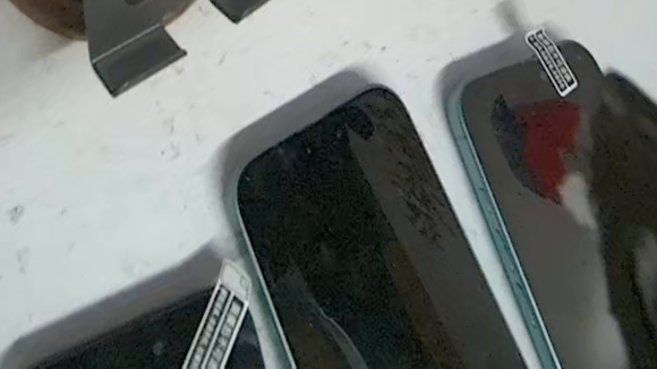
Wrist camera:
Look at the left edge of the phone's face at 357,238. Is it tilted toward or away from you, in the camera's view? toward
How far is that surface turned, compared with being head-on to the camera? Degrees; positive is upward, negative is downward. 4
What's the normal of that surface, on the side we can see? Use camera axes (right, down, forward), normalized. (0.44, -0.09, -0.89)
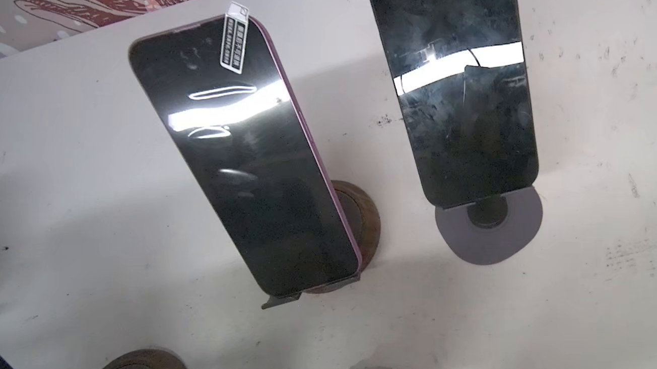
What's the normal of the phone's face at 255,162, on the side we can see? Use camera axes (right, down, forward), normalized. (-0.27, 0.21, -0.94)
